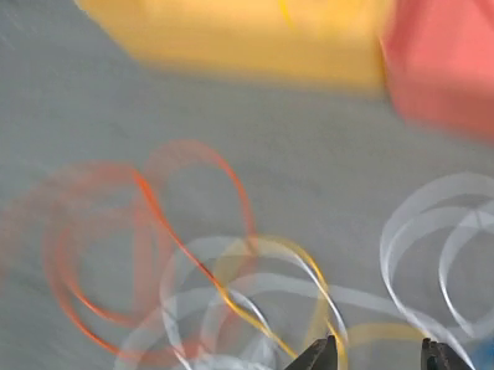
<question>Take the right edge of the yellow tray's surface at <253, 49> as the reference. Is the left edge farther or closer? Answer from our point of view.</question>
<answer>farther</answer>
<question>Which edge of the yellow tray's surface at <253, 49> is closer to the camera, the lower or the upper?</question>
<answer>upper</answer>
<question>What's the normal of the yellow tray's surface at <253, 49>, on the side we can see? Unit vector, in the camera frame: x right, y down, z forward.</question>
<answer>[-0.22, 0.94, -0.24]</answer>
